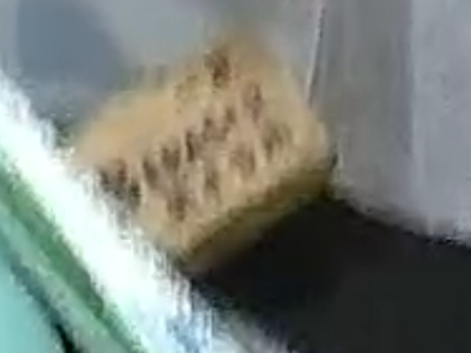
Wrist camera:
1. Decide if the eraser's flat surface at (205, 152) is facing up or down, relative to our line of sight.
Up
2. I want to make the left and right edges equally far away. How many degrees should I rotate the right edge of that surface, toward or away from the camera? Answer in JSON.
{"turn": "away", "degrees": 11}
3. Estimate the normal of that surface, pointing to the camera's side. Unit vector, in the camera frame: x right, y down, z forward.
x=-0.16, y=-0.38, z=-0.91
